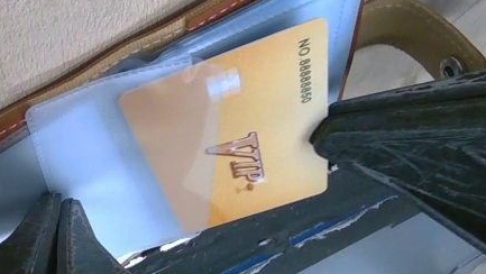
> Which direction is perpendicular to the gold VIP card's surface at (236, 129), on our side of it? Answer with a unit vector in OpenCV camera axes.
(0.43, 0.63, -0.64)
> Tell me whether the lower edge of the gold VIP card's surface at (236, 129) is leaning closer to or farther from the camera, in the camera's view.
Farther
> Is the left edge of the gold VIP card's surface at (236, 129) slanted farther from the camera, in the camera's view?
No
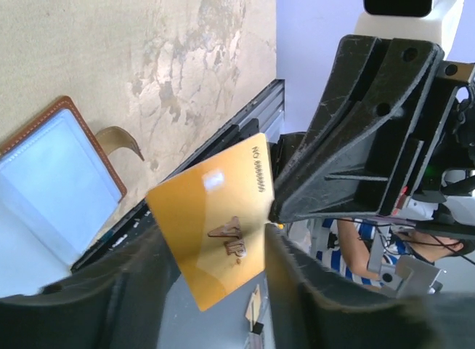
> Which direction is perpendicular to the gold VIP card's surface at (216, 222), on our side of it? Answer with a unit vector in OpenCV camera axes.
(0.50, 0.43, -0.75)
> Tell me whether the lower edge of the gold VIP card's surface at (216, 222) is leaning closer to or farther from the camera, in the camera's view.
Farther
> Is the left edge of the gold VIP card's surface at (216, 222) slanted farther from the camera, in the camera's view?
No
